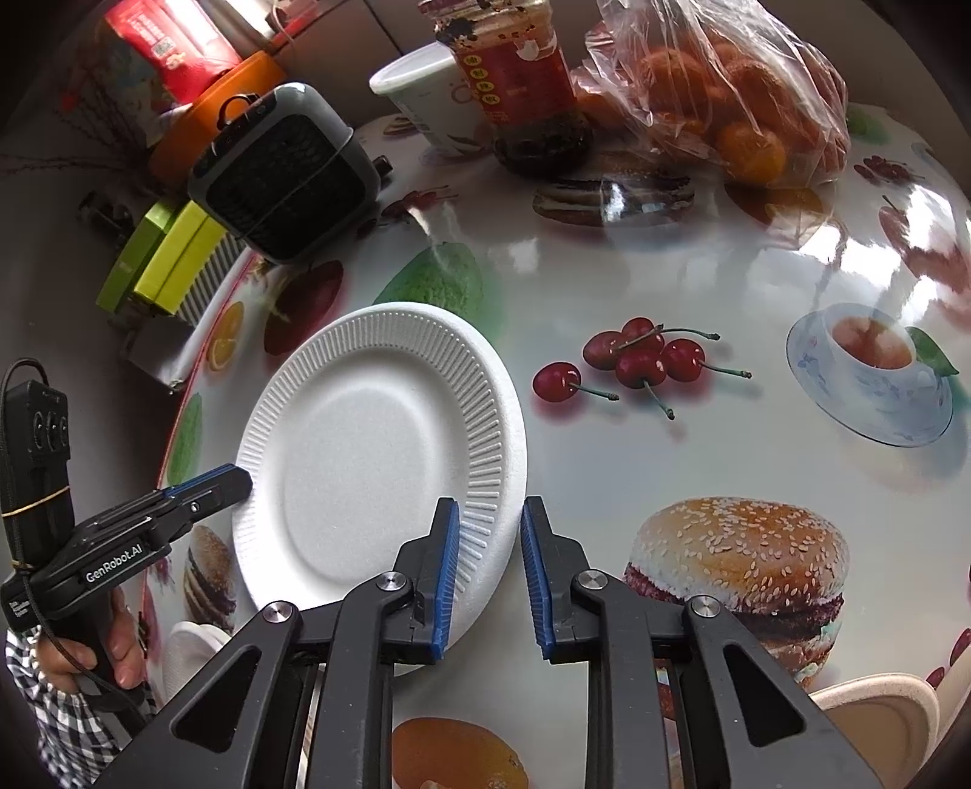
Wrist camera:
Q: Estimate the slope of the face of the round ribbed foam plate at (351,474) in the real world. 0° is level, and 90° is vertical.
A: 1 deg.
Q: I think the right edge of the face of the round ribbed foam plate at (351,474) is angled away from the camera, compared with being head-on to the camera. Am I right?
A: No.
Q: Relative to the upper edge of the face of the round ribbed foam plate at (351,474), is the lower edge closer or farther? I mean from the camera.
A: Closer.
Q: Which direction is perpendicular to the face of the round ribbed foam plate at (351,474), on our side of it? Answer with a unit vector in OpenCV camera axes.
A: (-0.38, -0.36, -0.85)
